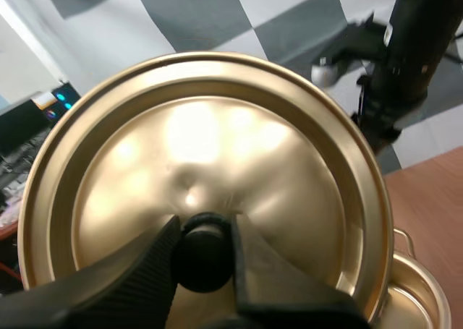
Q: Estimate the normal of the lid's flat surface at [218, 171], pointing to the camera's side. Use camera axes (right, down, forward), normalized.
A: [-0.03, -0.01, -1.00]
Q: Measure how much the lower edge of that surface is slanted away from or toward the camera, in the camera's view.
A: away from the camera by 1 degree
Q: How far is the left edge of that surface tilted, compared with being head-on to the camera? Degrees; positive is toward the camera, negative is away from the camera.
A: -5
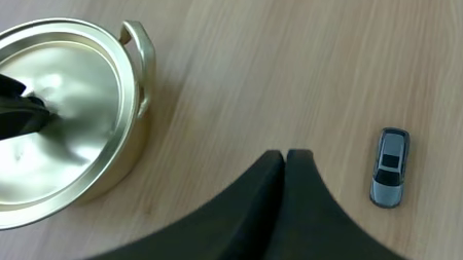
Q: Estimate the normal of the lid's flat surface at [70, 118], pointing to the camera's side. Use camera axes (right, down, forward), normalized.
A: [-0.22, -0.24, -0.95]
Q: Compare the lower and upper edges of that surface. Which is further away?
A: the upper edge
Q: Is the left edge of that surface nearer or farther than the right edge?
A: farther
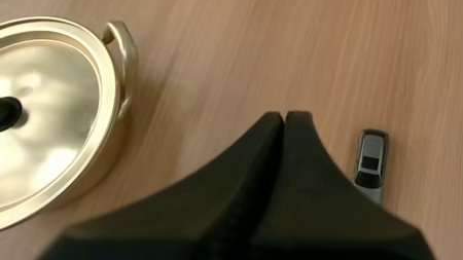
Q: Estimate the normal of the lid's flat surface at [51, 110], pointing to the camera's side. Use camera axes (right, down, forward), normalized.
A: [-0.15, -0.24, -0.96]
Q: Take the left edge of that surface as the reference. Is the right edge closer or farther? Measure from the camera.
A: closer
